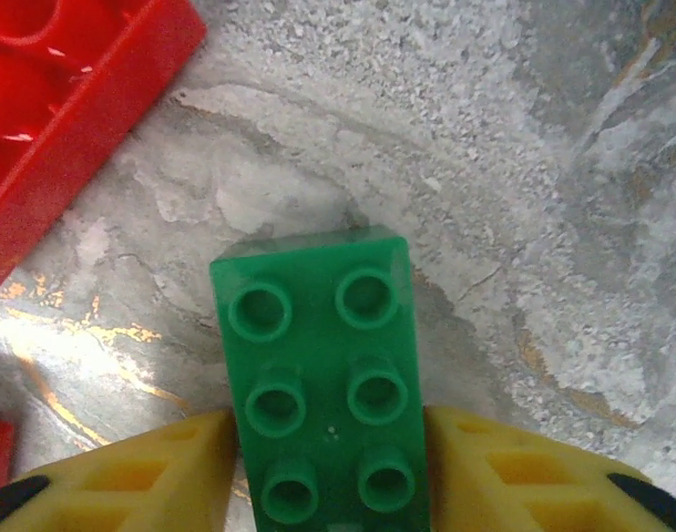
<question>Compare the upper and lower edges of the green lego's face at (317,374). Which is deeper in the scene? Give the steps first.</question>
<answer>Normal (right, down, forward): [0.06, 0.18, -0.98]
Result: lower</answer>
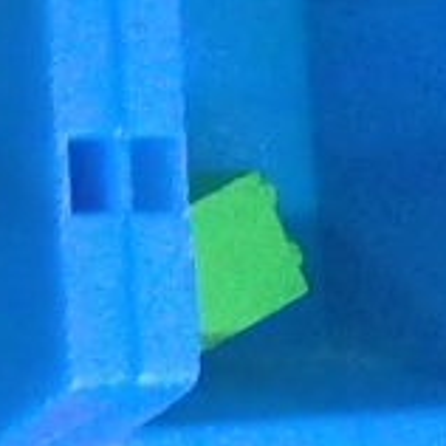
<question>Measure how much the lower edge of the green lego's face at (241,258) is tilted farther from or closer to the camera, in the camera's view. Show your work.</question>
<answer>Normal (right, down, forward): [0.67, 0.00, -0.75]
Result: 2° farther</answer>
